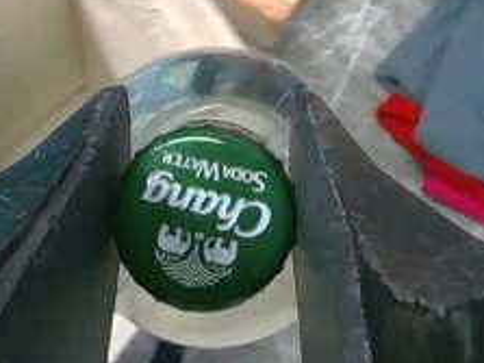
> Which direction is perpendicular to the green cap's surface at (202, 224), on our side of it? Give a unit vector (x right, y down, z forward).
[-0.07, 0.18, -0.98]
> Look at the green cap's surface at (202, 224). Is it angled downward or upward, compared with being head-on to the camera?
downward
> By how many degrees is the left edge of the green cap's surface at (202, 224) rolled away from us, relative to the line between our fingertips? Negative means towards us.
4
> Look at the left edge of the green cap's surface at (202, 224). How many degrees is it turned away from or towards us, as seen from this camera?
7° away from us
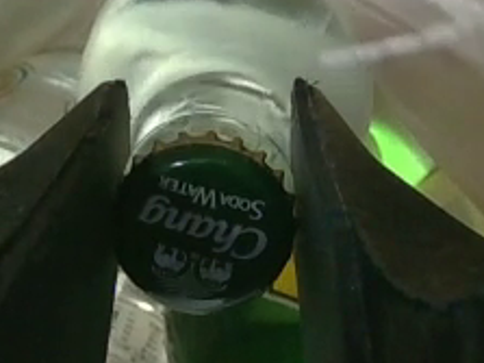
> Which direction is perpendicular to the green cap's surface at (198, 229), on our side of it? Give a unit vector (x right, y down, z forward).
[0.02, 0.31, -0.95]
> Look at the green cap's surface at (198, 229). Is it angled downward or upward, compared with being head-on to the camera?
downward
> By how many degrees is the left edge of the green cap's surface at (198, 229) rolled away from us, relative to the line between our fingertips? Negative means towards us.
-1
